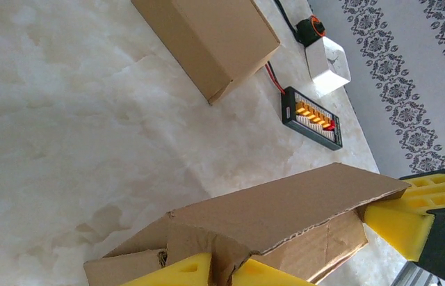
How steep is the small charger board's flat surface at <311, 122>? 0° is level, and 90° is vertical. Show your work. Normal (right, down, forward): [0.59, -0.33, -0.74]
Up: [0.60, -0.35, -0.72]
Result: 2 degrees
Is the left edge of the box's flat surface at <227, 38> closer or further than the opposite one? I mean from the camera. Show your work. Normal (right, down, forward): [0.59, -0.35, -0.72]
Result: Closer
